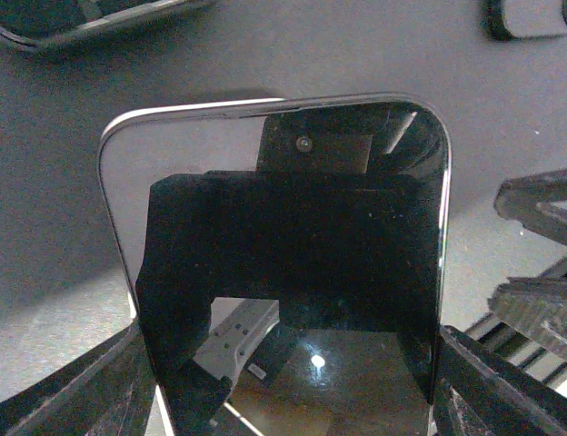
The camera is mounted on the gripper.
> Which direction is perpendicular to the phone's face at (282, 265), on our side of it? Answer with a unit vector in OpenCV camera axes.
x=-0.11, y=0.23, z=-0.97
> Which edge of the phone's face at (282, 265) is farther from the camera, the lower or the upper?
Lower
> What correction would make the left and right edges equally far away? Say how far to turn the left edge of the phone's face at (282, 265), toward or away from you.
Turn it 7° toward me
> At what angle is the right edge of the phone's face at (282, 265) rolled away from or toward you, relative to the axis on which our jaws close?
4° toward
